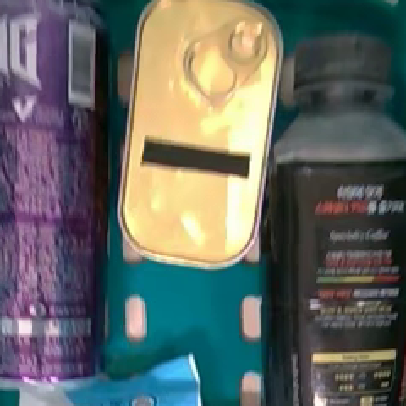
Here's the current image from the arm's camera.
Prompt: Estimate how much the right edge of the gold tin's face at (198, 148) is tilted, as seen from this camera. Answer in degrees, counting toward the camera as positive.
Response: 1

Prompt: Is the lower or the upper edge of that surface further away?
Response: the upper edge

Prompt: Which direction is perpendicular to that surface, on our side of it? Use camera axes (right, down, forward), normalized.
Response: [-0.01, -0.11, -0.99]

